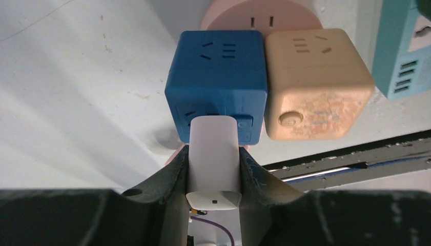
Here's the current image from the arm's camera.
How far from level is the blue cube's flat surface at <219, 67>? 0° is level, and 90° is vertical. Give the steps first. Normal (right, down, forward): x=-0.05, y=-0.57, z=-0.82
Up: x=0.06, y=0.75, z=-0.66
Result: 84 degrees
